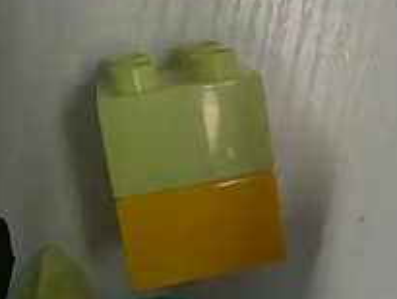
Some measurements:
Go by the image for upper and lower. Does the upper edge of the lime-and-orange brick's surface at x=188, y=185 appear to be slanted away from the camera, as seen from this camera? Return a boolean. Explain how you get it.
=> Normal (right, down, forward): (0.12, 0.21, -0.97)
Result: false
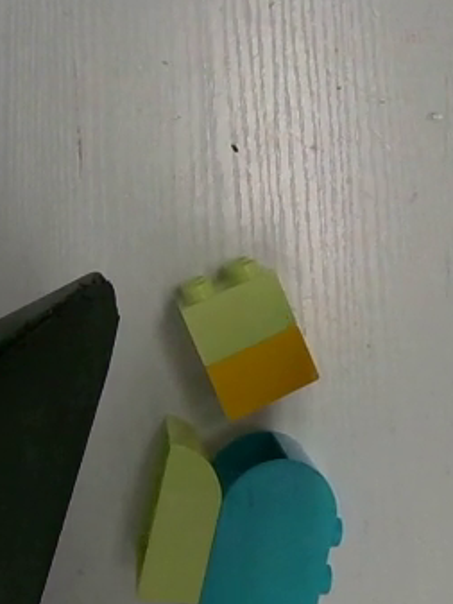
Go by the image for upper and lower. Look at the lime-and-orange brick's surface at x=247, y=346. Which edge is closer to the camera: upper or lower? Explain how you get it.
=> Normal (right, down, forward): (0.11, 0.11, -0.99)
Result: the upper edge
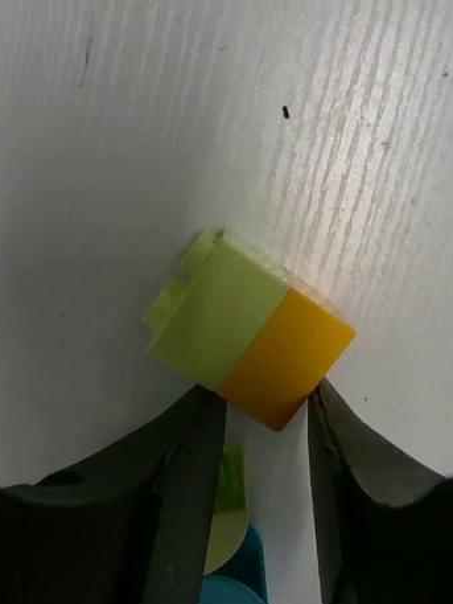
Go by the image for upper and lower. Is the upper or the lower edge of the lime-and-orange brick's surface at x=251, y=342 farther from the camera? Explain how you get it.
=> Normal (right, down, forward): (-0.03, 0.22, -0.98)
Result: the lower edge
